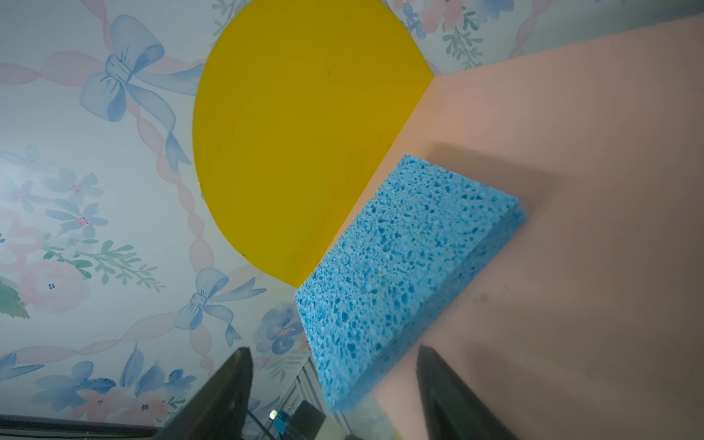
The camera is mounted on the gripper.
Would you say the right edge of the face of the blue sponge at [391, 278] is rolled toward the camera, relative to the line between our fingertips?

Yep

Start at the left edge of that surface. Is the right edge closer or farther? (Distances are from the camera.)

Closer

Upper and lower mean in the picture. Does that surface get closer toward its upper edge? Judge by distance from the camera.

Nope

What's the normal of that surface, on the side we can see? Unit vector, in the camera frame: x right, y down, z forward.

[-0.64, -0.47, -0.60]

